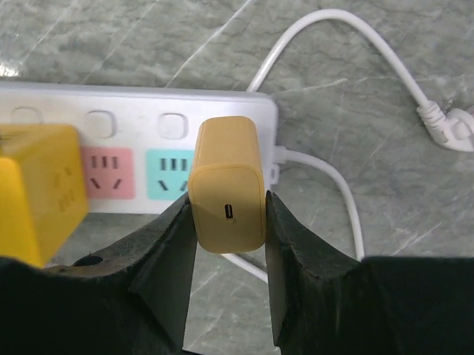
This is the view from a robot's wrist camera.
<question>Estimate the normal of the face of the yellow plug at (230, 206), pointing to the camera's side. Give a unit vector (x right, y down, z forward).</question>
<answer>[0.02, 0.55, -0.83]</answer>
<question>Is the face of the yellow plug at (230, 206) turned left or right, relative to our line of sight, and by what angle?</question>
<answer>0 deg</answer>
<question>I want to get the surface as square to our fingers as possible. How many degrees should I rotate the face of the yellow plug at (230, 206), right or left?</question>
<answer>Turn it left by 3 deg</answer>
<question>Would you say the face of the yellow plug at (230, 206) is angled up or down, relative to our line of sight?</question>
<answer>Down</answer>
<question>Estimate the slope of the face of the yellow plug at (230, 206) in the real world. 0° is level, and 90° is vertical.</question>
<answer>13 deg</answer>
